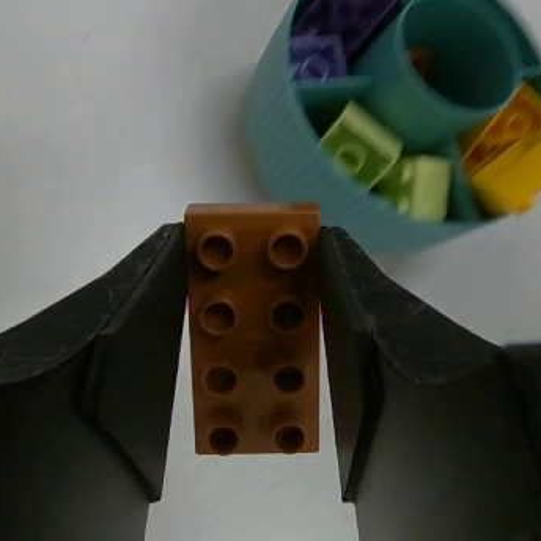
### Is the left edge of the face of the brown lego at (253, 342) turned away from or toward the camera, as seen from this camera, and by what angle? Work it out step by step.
Normal (right, down, forward): x=0.01, y=0.31, z=-0.95
Result: 1° away

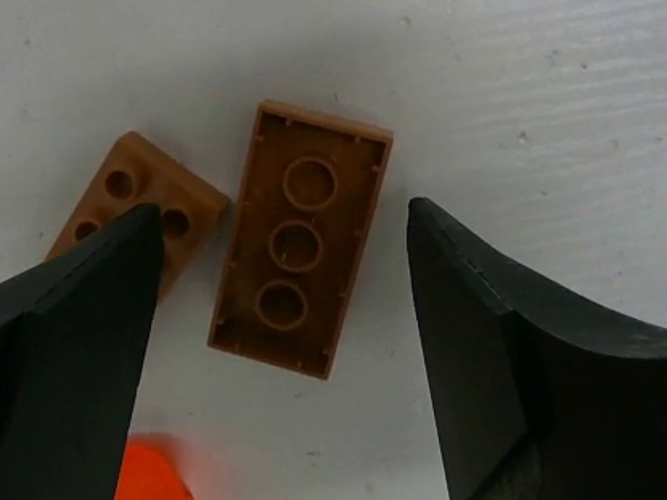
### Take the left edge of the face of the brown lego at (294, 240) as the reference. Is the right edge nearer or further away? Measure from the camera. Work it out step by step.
Normal (right, down, forward): x=-0.14, y=0.37, z=-0.92
Result: Nearer

